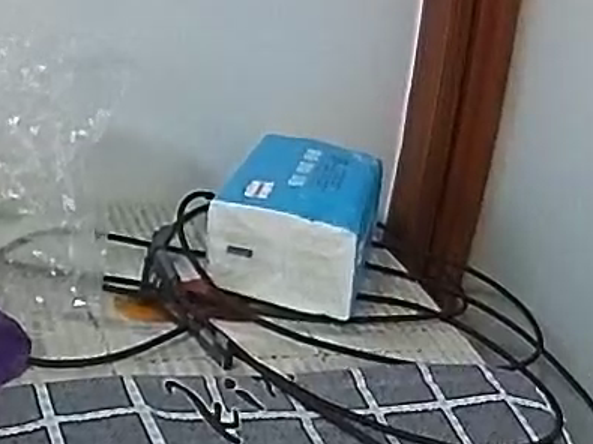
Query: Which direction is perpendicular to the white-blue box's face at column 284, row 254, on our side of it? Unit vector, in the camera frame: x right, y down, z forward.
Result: x=-0.17, y=0.30, z=-0.94
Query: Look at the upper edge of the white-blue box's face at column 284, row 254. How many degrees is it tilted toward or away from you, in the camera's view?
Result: toward by 20 degrees
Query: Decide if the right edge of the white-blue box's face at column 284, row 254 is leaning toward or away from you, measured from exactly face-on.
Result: toward
